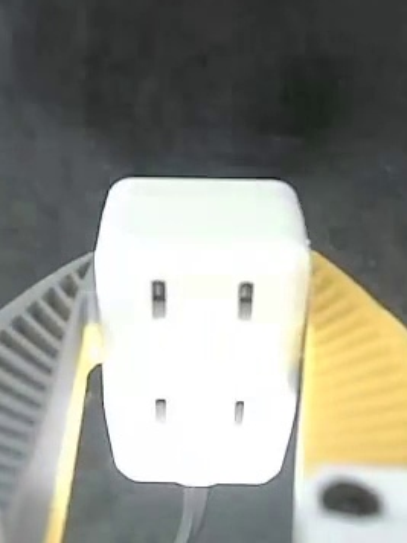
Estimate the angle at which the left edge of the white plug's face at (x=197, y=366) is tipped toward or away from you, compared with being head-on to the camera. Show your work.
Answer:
Normal (right, down, forward): x=0.00, y=0.61, z=-0.79
Result: 1 deg away from me.
